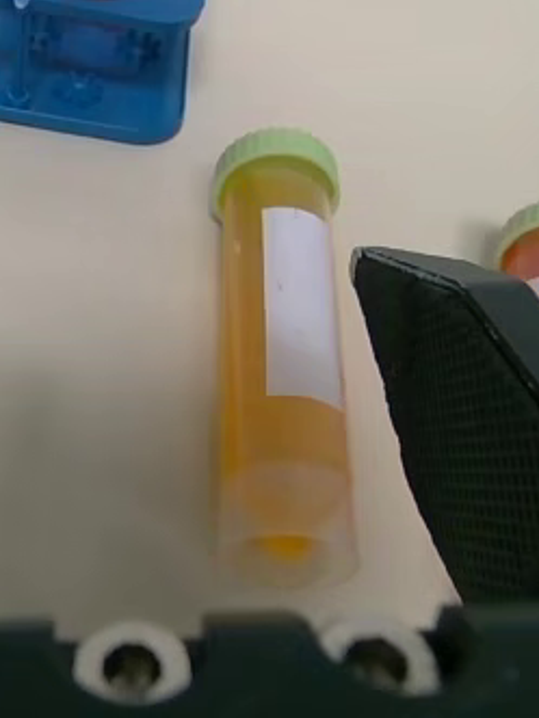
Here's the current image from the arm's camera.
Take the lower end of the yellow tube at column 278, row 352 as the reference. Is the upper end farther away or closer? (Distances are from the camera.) farther away
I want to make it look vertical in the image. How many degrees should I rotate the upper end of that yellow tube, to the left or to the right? turn it 2° right
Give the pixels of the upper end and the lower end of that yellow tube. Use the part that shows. column 270, row 130 and column 285, row 585
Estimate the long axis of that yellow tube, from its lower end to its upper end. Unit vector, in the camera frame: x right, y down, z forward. (-0.01, -0.86, 0.51)
